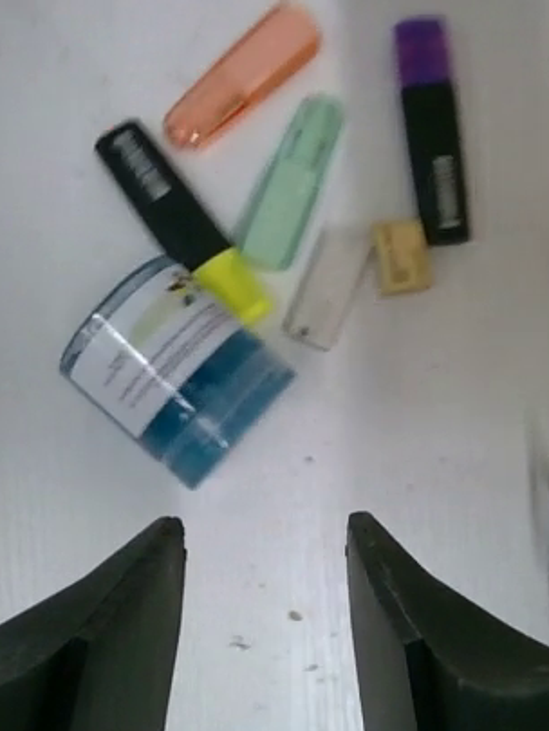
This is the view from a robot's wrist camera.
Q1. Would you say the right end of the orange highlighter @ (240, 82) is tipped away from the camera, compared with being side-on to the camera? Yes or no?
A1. yes

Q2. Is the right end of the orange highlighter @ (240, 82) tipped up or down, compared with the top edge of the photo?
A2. up

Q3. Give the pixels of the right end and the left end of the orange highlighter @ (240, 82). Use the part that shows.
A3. (313, 21) and (170, 140)

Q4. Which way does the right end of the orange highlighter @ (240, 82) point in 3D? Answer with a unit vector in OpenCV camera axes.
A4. [0.74, -0.66, 0.13]

